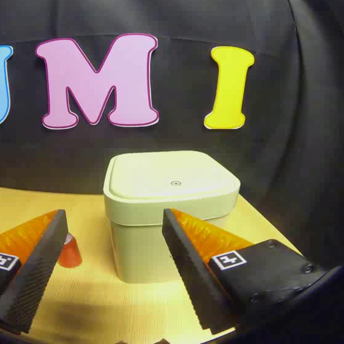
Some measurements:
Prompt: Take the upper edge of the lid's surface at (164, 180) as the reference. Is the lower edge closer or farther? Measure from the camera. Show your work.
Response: Normal (right, down, forward): x=0.03, y=-0.90, z=-0.44
Result: closer

